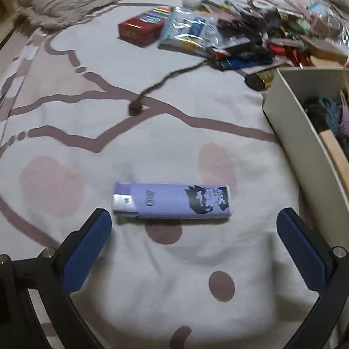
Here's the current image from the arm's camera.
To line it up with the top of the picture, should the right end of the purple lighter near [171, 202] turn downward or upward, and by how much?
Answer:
Turn it up by 2°
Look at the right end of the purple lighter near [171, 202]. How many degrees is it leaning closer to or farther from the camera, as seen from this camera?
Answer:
Farther by 1°
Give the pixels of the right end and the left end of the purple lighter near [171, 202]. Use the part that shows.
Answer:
[231, 203] and [112, 199]
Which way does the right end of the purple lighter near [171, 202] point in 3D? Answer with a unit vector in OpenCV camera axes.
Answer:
x=1.00, y=0.04, z=0.02
